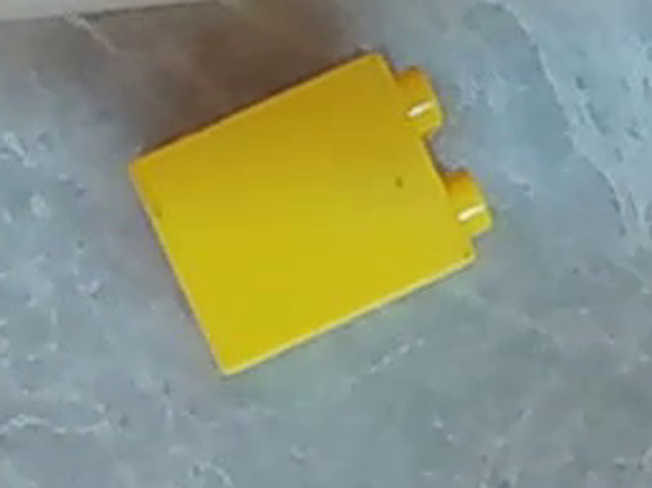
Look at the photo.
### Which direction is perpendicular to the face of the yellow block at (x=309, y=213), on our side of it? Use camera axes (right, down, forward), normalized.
(0.01, -0.02, -1.00)

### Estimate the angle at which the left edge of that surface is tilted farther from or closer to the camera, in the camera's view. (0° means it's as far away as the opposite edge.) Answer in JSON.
{"direction": "none", "degrees": 0}

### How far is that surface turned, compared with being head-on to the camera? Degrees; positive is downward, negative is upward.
-2

